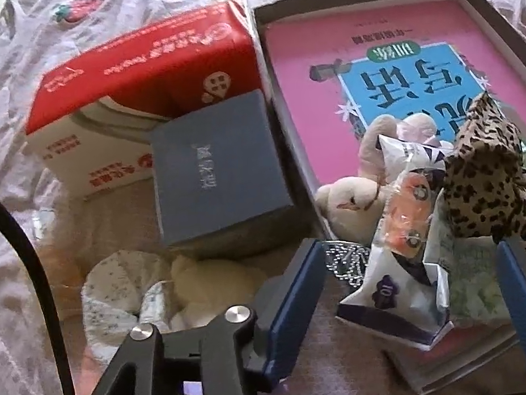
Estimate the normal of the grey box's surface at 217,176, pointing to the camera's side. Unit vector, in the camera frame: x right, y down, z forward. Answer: x=-0.23, y=-0.33, z=-0.92
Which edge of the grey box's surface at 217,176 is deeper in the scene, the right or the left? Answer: Left.
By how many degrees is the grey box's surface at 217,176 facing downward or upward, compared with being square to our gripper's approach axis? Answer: Up by 42 degrees.
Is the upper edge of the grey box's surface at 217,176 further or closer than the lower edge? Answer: Further.
